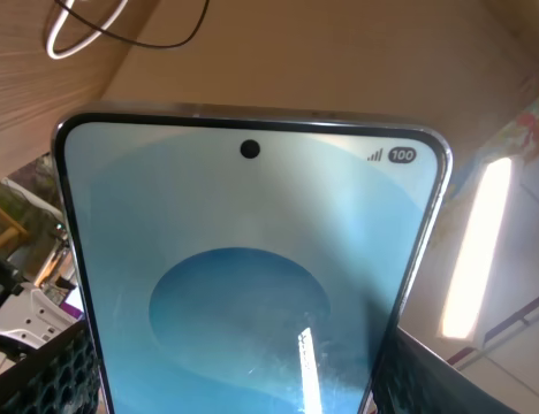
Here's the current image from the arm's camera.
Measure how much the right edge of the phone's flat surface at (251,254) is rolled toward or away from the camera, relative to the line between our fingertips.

Toward the camera by 1 degree

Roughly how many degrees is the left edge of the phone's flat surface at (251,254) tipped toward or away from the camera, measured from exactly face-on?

Toward the camera by 1 degree

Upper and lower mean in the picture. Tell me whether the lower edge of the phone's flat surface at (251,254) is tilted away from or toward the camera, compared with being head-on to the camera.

Away from the camera

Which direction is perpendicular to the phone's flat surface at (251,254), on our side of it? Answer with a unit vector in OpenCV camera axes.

(0.06, 0.43, -0.90)

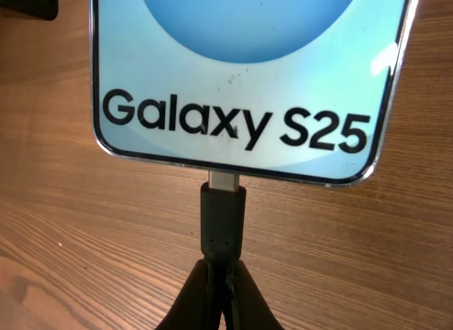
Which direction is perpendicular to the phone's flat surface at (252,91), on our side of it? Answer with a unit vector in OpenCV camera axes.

(-0.18, 0.25, -0.95)

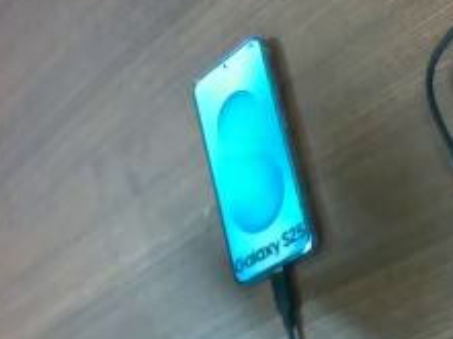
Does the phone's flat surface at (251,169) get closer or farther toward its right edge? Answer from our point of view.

Closer

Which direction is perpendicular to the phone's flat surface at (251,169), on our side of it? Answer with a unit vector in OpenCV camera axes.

(-0.78, -0.14, -0.61)

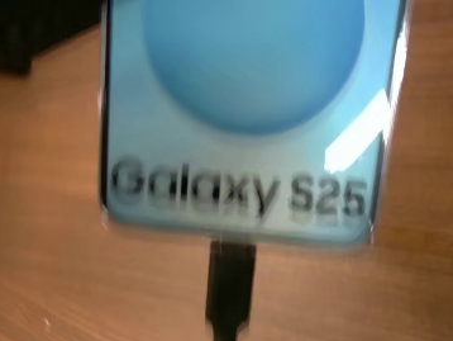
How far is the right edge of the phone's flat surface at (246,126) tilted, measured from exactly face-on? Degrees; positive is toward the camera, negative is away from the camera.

5

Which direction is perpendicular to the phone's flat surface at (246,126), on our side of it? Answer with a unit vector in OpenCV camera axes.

(-0.14, 0.02, -0.99)

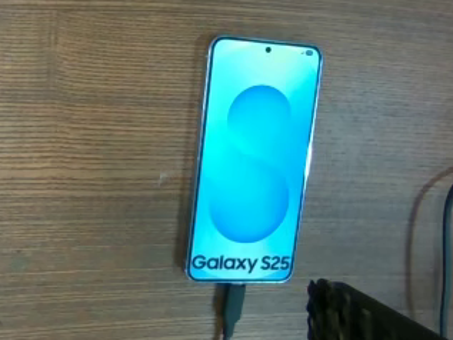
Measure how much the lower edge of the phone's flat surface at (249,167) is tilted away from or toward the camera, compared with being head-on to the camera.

Away from the camera by 12 degrees

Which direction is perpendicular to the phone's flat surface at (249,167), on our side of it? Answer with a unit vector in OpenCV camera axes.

(0.38, 0.20, -0.90)

